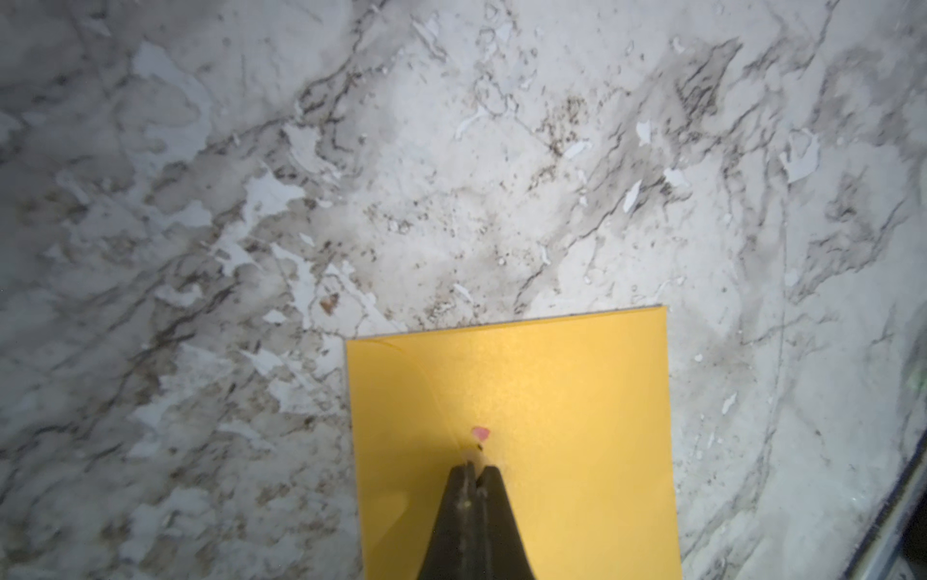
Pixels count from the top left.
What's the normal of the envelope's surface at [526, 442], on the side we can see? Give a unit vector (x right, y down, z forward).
[0.26, 0.00, -0.97]
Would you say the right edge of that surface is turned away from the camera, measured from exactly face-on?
Yes
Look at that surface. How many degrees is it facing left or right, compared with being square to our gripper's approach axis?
18 deg right
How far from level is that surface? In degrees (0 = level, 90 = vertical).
0 deg
